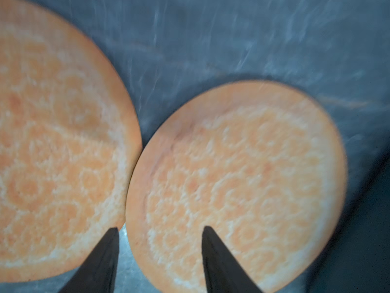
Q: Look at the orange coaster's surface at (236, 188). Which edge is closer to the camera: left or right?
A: left
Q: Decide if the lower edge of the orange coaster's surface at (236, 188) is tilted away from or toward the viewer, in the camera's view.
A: away
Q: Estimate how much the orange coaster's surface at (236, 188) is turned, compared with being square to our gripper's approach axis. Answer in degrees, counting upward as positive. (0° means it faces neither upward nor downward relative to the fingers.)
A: 15
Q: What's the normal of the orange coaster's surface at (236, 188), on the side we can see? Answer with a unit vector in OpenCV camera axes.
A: x=0.35, y=0.21, z=-0.91
